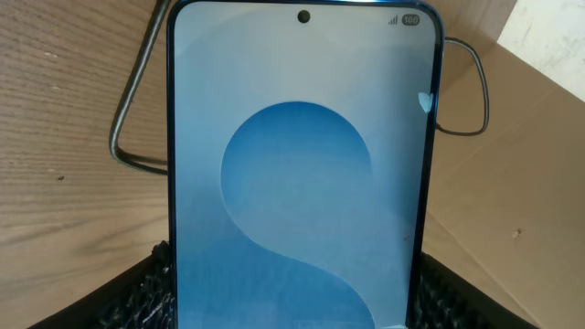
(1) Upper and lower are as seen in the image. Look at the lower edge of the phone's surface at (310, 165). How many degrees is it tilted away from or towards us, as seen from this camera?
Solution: 8° away
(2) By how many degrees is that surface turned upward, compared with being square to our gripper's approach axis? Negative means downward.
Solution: 18
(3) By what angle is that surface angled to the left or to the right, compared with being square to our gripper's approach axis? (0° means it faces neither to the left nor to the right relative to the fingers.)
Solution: 1° left
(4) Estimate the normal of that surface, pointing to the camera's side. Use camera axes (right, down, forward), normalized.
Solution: (-0.02, 0.13, -0.99)
